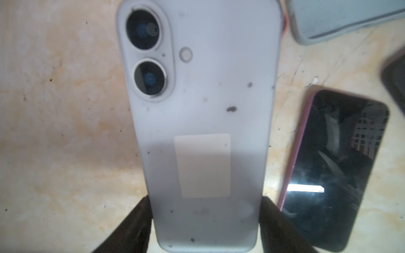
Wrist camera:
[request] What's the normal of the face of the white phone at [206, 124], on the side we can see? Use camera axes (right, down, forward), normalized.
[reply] x=-0.03, y=0.33, z=-0.94
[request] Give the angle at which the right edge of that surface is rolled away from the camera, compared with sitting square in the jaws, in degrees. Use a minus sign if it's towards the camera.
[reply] -2
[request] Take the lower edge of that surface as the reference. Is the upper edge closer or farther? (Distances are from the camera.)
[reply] Closer.
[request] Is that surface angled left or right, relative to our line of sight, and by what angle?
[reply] 0°.
